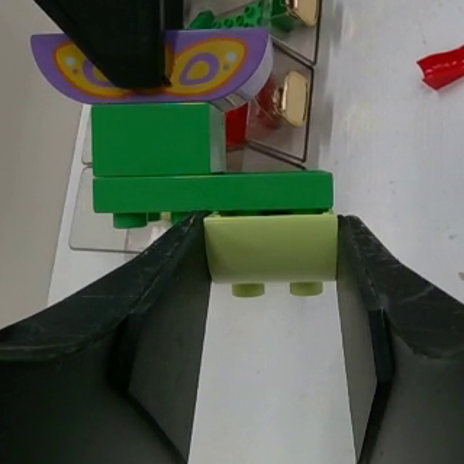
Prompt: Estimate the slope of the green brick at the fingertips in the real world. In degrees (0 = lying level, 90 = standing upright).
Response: 30°

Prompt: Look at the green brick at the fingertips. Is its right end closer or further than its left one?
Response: Closer

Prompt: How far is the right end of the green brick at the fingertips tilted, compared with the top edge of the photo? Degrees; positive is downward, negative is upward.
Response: -1

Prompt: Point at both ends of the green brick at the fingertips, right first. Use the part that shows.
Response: (x=332, y=191) and (x=93, y=196)

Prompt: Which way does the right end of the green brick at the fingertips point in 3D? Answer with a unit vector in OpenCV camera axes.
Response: [0.96, 0.00, -0.27]

